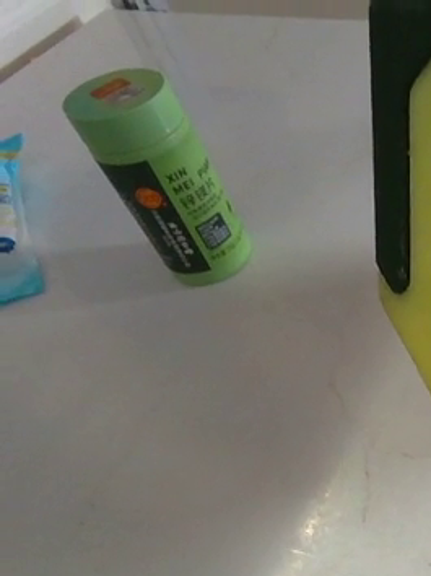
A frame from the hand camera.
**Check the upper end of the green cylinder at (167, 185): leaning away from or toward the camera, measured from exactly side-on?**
Toward the camera.

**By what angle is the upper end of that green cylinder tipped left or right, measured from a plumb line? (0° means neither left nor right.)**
0 degrees.

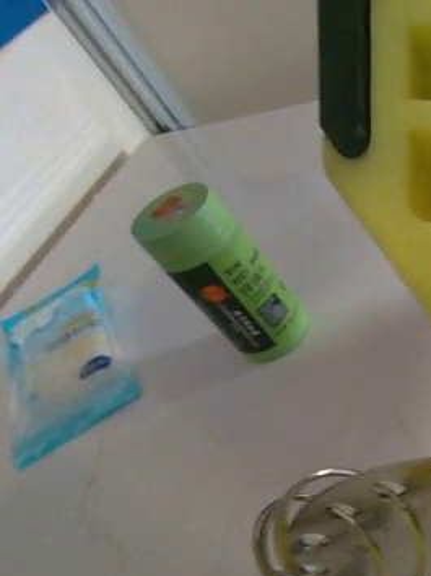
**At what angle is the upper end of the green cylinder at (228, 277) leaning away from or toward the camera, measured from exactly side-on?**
Toward the camera by 28 degrees.

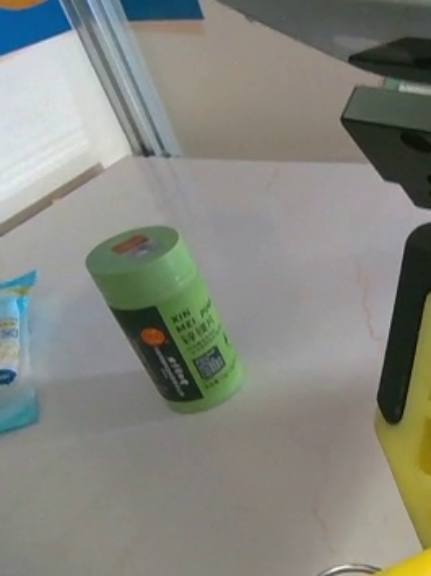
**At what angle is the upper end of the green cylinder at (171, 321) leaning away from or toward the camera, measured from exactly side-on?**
Toward the camera by 29 degrees.

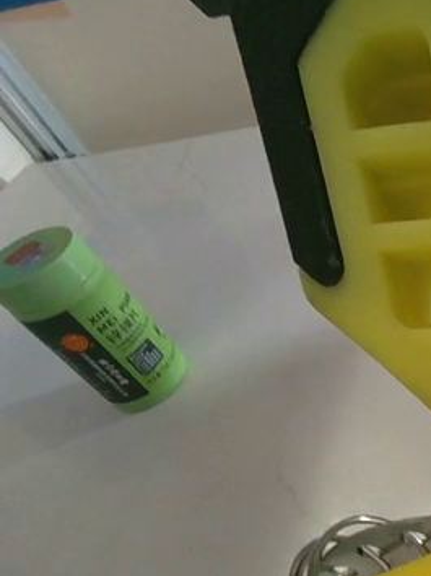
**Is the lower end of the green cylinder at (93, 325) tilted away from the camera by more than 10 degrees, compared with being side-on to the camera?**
Yes.

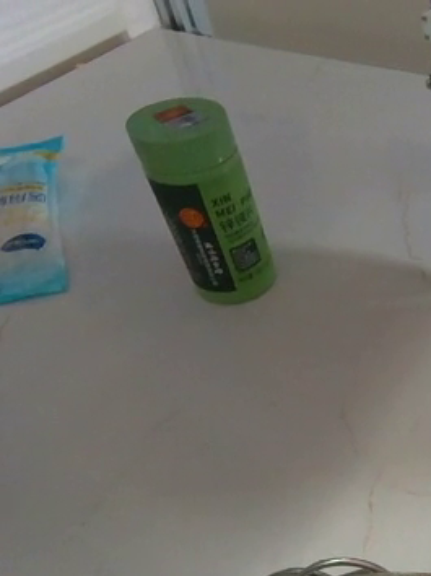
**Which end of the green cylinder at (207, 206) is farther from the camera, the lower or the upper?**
The lower end.

